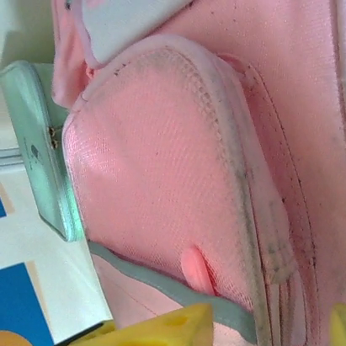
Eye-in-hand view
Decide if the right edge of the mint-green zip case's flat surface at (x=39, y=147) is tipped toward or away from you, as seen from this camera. Toward me.
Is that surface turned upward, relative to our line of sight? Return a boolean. False
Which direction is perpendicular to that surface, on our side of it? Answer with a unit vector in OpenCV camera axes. (-0.85, 0.22, -0.47)
